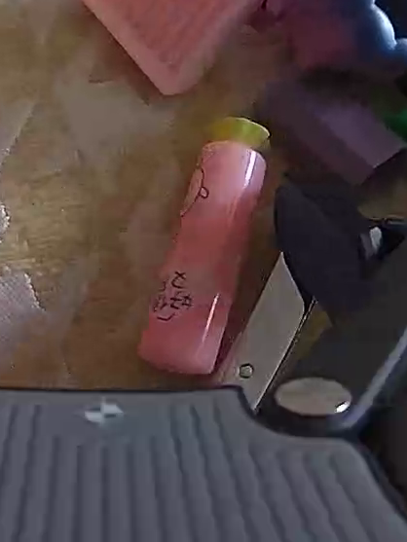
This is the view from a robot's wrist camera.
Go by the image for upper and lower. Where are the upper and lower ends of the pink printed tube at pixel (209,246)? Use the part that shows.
(245,119) and (170,372)
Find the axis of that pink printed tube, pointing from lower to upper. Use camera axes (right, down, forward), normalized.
[0.27, -0.94, 0.22]
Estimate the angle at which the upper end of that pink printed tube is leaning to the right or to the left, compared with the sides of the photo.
right by 17 degrees
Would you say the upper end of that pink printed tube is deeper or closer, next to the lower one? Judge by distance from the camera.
deeper
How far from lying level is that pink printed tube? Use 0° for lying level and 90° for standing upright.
5 degrees
